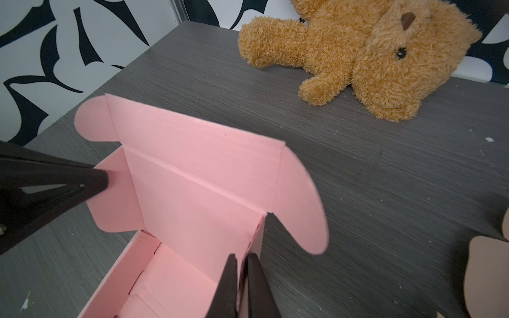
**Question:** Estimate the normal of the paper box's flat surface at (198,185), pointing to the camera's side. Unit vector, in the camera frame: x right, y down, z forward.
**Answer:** [-0.46, 0.37, -0.81]

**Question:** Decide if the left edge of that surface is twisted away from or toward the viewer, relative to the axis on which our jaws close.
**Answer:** Away

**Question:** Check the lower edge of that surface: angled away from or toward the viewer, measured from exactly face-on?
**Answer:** Away

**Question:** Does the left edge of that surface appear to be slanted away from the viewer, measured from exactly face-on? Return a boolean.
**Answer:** True

